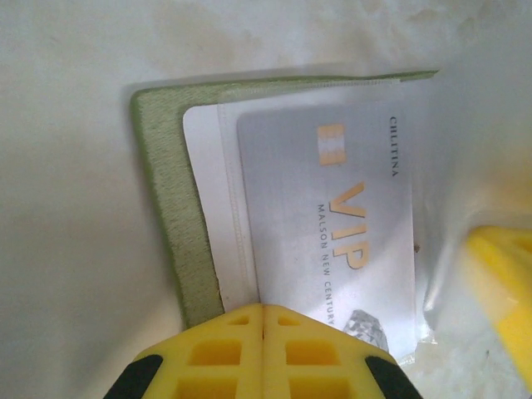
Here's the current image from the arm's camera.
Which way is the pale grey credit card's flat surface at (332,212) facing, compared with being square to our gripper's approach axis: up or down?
Up.
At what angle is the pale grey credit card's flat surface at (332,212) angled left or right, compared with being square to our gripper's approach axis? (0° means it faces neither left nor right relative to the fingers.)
Right by 29°.
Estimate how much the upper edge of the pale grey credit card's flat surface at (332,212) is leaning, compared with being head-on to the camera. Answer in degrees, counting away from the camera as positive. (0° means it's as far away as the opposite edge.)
-7
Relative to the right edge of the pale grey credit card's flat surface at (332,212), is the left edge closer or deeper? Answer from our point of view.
Closer.
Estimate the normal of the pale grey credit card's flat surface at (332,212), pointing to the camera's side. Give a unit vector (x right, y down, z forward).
(0.46, 0.06, -0.88)
